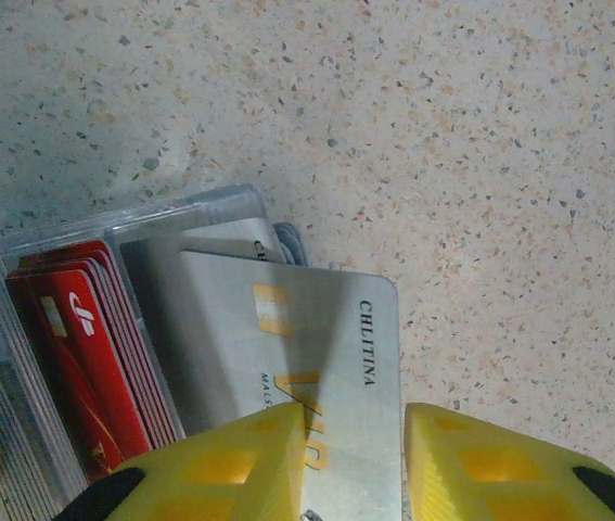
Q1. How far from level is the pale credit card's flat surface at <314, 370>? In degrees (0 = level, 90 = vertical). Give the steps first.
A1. Normal (right, down, forward): x=-0.57, y=0.30, z=-0.76
Up: x=0.13, y=0.14, z=-0.98
Result: 44°.

